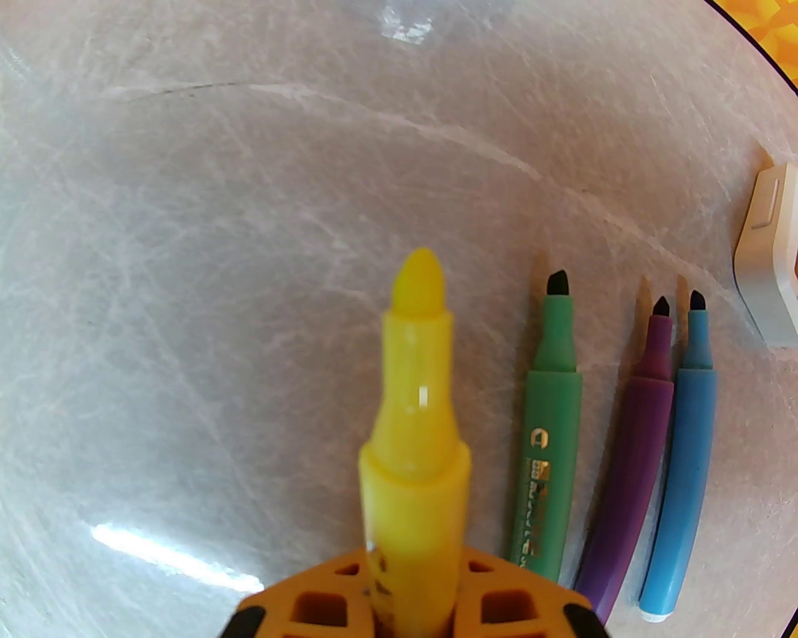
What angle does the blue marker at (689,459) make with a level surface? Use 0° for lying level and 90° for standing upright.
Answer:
3°
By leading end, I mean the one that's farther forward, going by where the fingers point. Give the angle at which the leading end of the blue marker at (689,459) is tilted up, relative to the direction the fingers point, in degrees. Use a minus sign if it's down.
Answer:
58
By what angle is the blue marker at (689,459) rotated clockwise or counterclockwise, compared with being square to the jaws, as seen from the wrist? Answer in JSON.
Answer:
{"direction": "clockwise", "degrees": 6}
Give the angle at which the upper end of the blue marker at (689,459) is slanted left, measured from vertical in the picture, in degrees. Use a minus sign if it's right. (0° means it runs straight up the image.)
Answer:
-8
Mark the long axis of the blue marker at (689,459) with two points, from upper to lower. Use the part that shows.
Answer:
(696,291) and (649,621)
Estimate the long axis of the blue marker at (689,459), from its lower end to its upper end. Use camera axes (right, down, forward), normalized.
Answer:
(0.08, -0.99, 0.14)
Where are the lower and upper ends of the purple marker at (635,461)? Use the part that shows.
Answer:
(579,616) and (664,297)
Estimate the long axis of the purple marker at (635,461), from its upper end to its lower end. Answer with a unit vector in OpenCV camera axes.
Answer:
(-0.25, 0.96, -0.15)
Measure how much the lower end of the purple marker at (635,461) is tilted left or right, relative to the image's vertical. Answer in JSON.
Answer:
{"direction": "left", "degrees": 15}
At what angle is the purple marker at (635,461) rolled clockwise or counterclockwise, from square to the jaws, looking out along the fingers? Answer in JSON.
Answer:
{"direction": "clockwise", "degrees": 18}
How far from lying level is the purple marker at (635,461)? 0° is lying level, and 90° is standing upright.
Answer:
2°
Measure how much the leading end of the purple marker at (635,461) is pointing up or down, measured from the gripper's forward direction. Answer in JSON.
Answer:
{"direction": "up", "degrees": 57}
